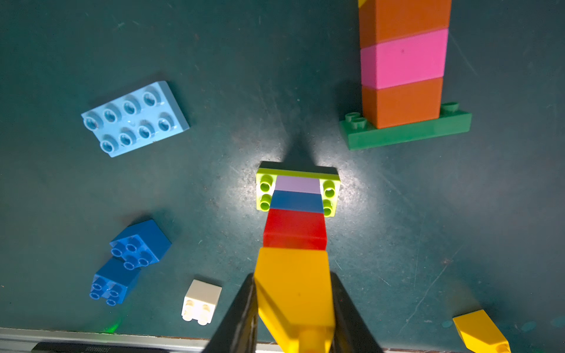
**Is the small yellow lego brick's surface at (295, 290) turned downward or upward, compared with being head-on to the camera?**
Up.

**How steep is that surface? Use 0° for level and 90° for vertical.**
79 deg.

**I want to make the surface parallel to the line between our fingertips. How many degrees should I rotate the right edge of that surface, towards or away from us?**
Turn it away from us by 1 deg.

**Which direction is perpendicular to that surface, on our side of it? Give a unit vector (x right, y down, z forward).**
[-0.02, -0.79, -0.61]

